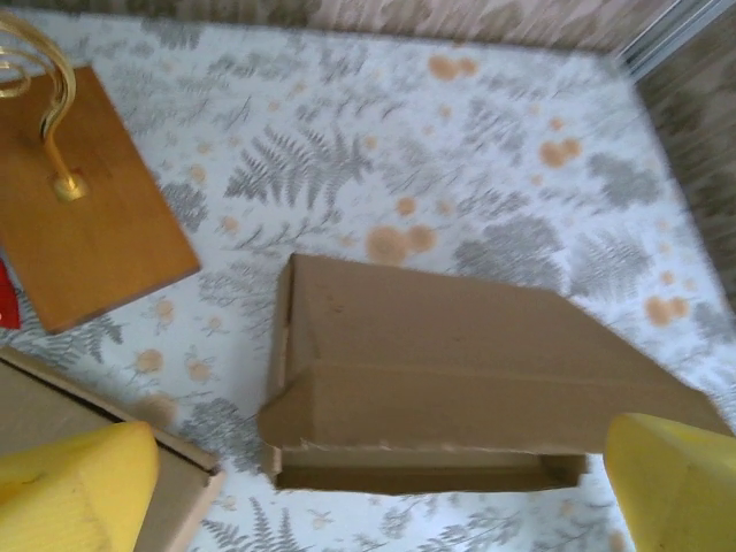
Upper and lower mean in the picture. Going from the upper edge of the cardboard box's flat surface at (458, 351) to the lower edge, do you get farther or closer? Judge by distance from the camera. Closer.
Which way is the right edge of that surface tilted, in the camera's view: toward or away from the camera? Away.
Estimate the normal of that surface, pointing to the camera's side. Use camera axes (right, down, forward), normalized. x=0.22, y=-0.91, z=-0.34
